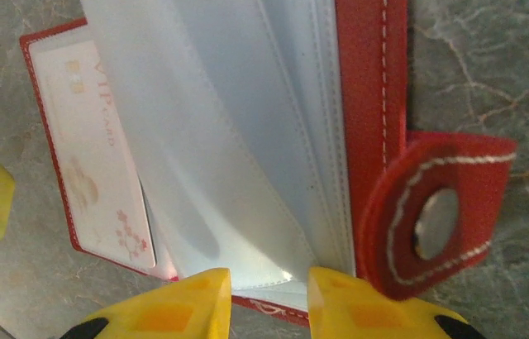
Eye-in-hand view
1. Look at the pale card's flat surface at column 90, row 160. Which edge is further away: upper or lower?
the lower edge
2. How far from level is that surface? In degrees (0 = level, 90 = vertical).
2°
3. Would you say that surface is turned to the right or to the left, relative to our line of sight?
to the left
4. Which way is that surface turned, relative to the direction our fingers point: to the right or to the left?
to the left
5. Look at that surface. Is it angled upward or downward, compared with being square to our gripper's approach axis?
upward
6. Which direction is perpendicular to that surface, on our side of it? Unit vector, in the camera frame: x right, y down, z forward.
[-0.53, 0.27, -0.80]
